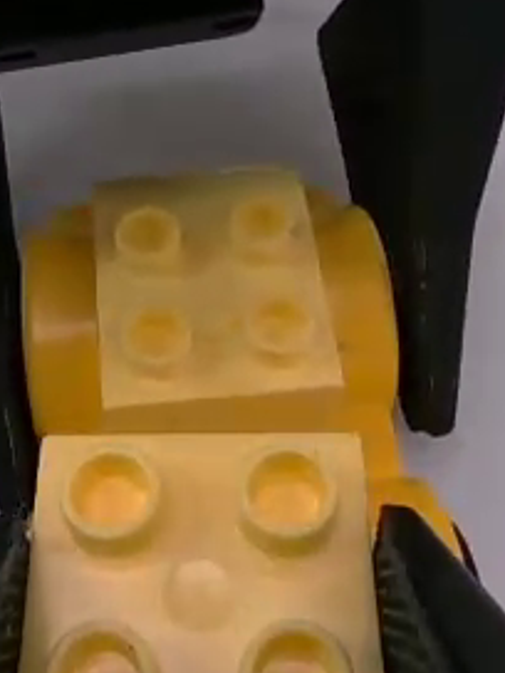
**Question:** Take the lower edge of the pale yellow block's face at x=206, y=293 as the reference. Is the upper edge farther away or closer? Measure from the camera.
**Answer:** Farther away.

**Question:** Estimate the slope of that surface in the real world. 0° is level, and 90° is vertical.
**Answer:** 3 degrees.

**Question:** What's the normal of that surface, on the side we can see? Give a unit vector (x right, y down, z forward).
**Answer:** [-0.02, -0.49, -0.87]

